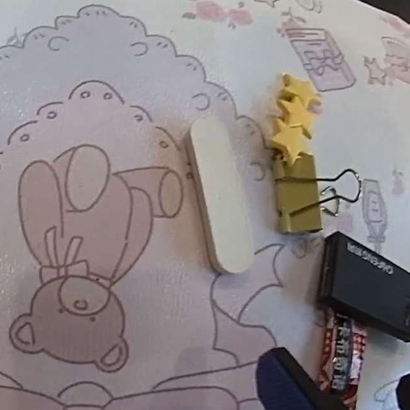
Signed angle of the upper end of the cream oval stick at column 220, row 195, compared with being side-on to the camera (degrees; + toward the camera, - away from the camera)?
-12
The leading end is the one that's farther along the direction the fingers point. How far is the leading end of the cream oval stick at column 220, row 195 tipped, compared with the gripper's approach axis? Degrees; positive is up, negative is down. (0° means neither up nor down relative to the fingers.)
66
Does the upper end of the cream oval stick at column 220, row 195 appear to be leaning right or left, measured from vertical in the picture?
left
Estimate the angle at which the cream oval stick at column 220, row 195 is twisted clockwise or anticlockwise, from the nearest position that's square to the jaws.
9° anticlockwise
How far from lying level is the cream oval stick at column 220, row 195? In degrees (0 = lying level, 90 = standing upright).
0°
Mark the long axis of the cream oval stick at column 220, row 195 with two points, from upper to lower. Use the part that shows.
column 202, row 117 and column 235, row 273
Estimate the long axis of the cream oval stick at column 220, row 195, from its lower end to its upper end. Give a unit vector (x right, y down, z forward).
x=-0.19, y=-0.96, z=0.19
